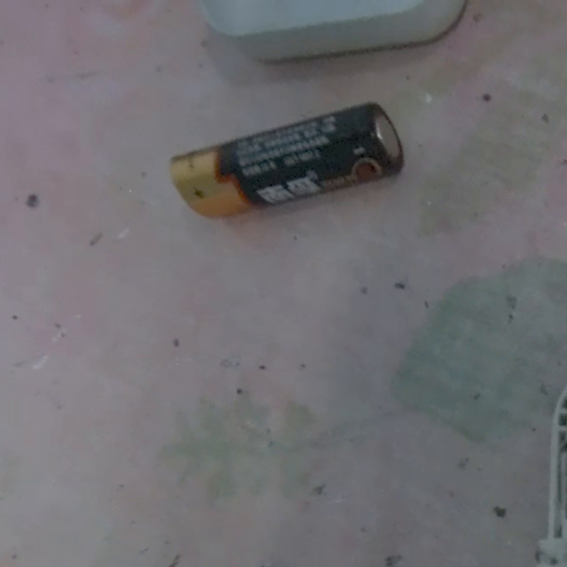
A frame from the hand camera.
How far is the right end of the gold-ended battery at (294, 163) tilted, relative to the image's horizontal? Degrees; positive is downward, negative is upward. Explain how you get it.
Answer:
Ends: right (397, 133); left (181, 196)
Result: -16
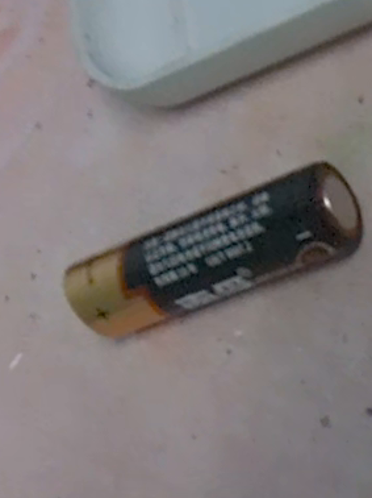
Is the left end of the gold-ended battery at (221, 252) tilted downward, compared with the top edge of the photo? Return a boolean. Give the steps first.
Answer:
Ends: left (74, 312); right (356, 198)
Result: True
